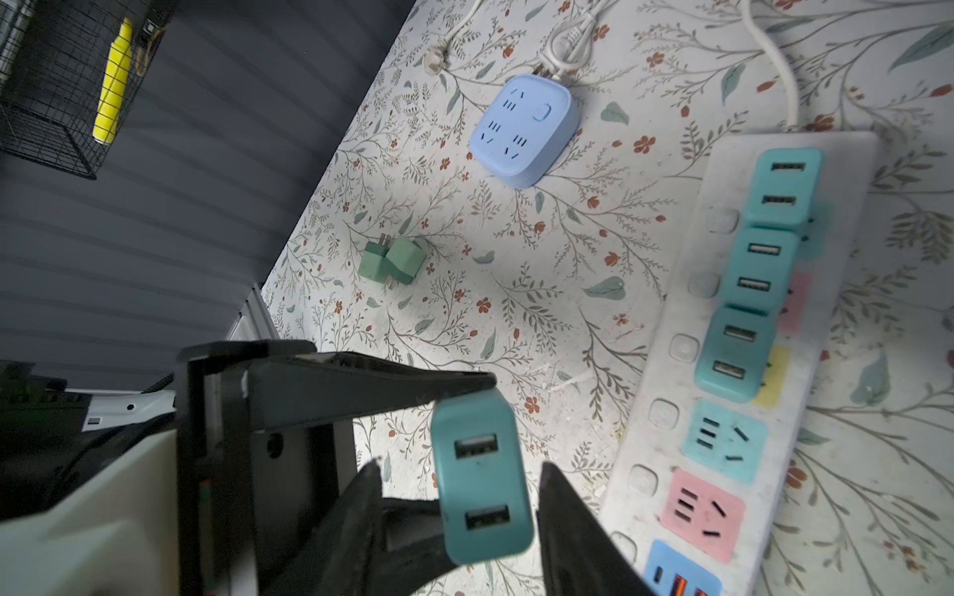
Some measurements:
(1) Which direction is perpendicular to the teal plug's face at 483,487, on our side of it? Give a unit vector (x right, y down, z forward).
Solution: [-0.01, -0.16, -0.99]
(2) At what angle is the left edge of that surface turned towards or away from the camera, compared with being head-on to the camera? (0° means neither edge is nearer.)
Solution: 0 degrees
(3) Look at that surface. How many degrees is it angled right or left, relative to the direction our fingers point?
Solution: Left by 5 degrees
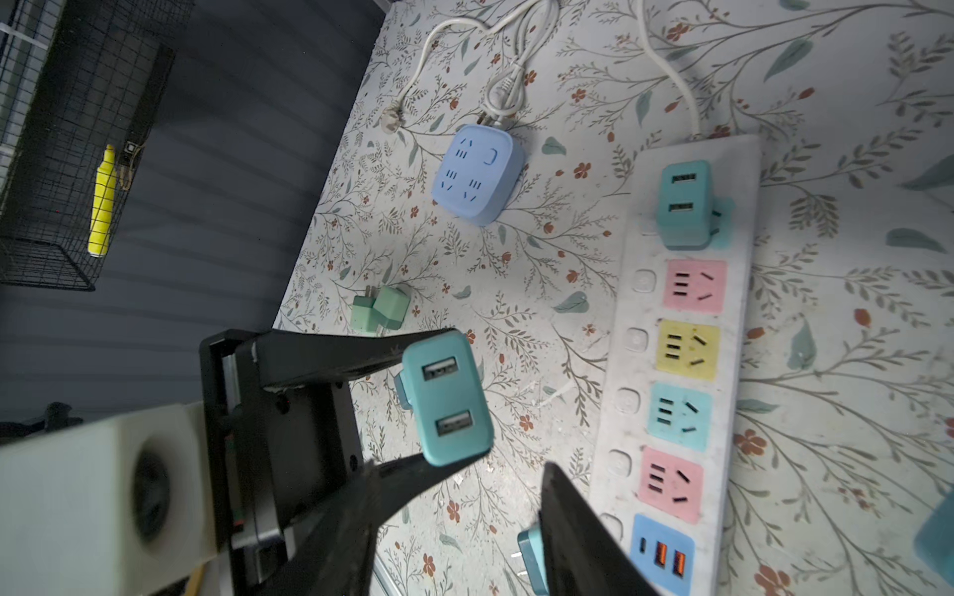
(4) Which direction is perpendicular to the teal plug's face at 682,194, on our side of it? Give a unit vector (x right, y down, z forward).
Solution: [-0.59, -0.23, -0.77]
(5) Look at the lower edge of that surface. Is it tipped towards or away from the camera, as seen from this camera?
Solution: Towards
